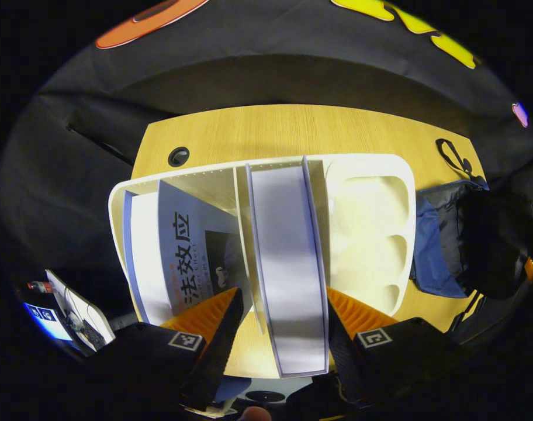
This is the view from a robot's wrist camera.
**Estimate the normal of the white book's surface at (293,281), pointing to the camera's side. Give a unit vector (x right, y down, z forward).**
[-0.12, -0.16, -0.98]

